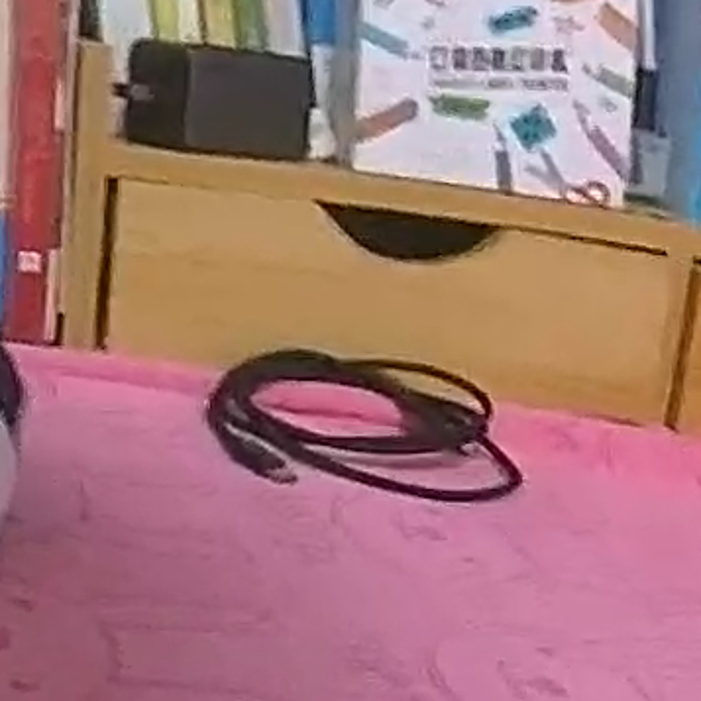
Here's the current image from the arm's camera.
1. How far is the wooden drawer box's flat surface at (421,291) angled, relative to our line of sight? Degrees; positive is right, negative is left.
17
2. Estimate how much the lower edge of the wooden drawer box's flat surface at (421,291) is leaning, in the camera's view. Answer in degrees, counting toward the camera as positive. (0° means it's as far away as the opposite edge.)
-5
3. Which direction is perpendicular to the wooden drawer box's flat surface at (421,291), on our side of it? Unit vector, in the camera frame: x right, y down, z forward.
x=0.25, y=0.13, z=-0.96
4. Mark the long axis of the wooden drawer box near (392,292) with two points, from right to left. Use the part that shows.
(676,335) and (103,261)
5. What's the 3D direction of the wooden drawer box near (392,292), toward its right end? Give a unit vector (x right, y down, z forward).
x=0.96, y=0.09, z=0.26
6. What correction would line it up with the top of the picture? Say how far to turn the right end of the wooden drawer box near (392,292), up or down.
Turn it 7° up.
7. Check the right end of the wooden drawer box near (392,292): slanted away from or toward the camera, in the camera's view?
Away.
